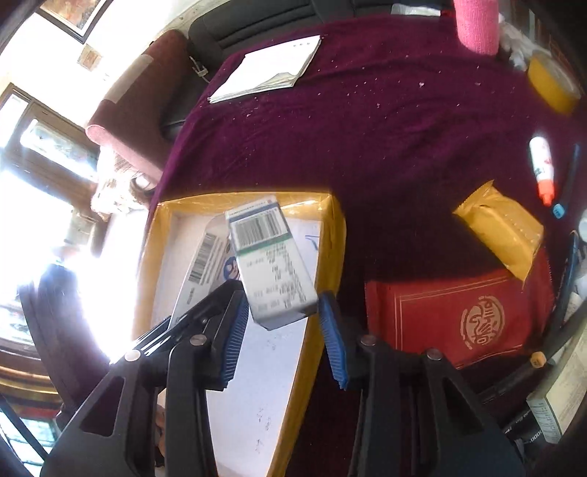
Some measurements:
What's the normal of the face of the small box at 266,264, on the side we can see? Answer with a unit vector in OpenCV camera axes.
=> [-0.11, -0.50, -0.86]
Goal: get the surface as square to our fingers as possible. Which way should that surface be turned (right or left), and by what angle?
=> turn it right by 13 deg
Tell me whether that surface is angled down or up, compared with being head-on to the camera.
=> up
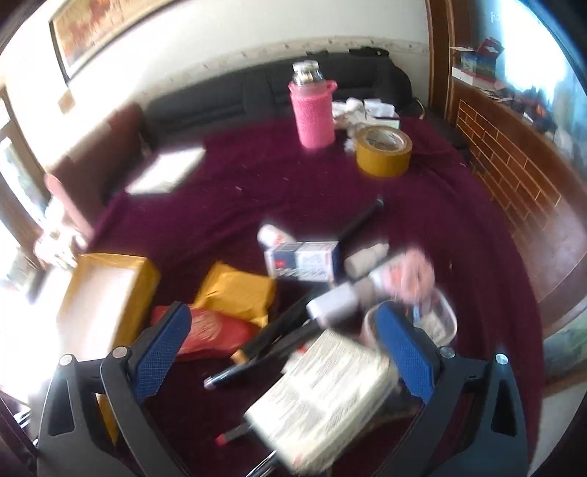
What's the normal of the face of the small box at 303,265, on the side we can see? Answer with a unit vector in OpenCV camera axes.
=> [-0.29, 0.31, -0.90]
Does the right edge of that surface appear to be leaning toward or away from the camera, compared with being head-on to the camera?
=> toward
